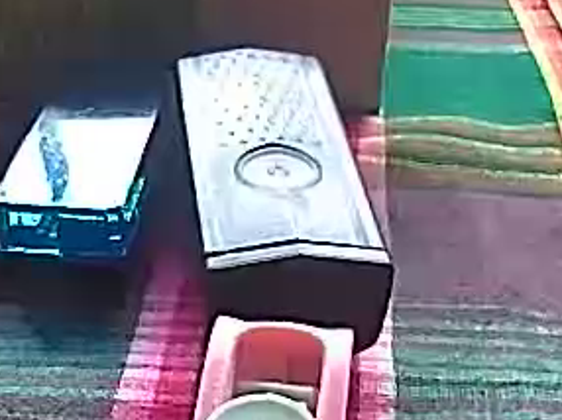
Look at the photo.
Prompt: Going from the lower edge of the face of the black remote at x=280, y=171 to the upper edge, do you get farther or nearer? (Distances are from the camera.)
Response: Farther

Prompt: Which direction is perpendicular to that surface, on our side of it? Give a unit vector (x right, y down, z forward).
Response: (0.03, -0.83, -0.55)

